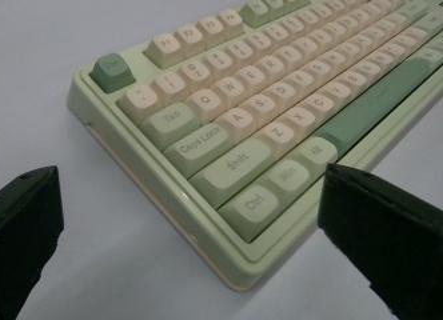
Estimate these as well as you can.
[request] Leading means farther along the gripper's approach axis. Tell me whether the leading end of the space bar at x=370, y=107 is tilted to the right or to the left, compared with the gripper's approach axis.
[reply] To the right
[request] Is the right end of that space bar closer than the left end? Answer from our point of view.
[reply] Nope
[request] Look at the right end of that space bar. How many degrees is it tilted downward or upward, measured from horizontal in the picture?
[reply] Upward by 39°
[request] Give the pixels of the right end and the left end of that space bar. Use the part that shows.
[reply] x=426, y=62 and x=325, y=145
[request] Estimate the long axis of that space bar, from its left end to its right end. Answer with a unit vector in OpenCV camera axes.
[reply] (0.68, -0.47, 0.56)
